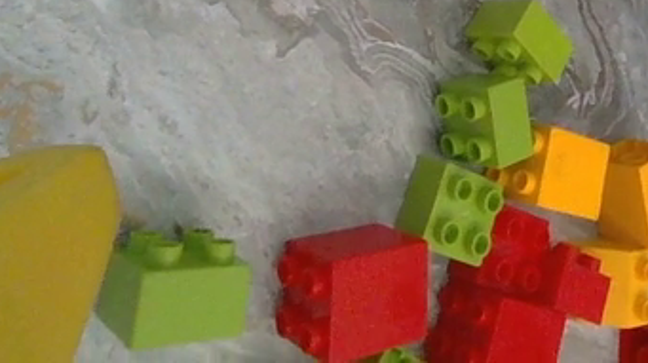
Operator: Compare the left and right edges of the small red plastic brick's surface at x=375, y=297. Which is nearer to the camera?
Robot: Left
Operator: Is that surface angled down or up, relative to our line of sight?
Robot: Down
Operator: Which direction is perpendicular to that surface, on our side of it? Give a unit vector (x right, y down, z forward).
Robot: (0.50, 0.14, -0.86)
